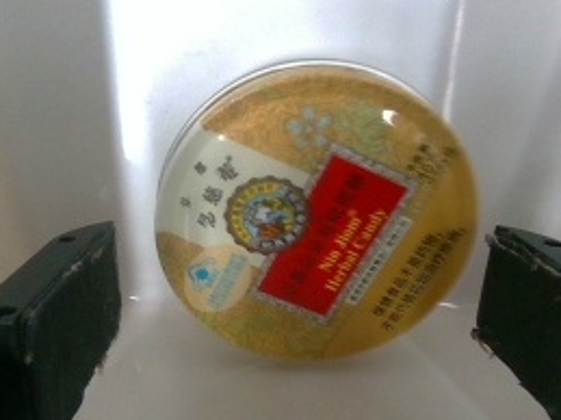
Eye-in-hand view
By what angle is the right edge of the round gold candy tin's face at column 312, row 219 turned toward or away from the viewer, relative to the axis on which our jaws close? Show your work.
Normal (right, down, forward): (0.05, 0.41, -0.91)
Line between the fingertips: (1.00, 0.01, 0.06)
Result: 0°.
